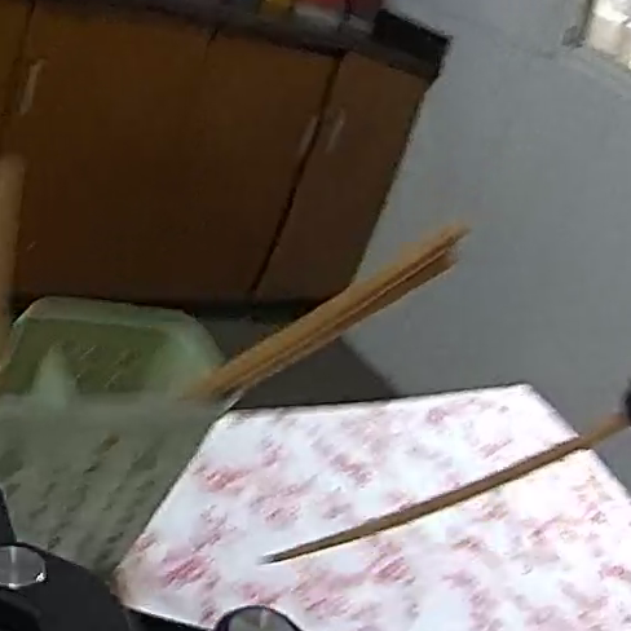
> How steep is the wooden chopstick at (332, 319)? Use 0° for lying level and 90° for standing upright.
59 deg.
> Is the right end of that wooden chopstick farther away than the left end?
No.
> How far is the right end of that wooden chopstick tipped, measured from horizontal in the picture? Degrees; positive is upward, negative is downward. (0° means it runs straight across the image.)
32
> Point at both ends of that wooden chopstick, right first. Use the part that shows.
(468, 229) and (190, 402)
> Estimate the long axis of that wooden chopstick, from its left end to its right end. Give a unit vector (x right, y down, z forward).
x=0.83, y=-0.48, z=-0.27
